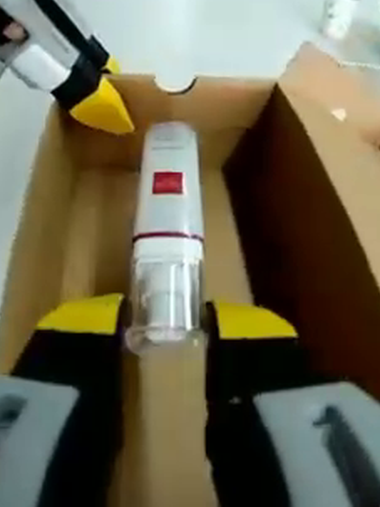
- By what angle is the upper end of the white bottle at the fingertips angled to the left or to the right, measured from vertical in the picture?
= To the right by 1°.
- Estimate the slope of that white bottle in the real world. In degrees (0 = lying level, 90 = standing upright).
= 1°.
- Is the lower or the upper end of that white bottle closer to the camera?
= The lower end.
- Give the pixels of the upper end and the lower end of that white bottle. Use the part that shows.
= x=171, y=122 and x=166, y=352
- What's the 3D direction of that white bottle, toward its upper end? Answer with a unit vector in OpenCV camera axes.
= x=-0.02, y=-0.86, z=0.51
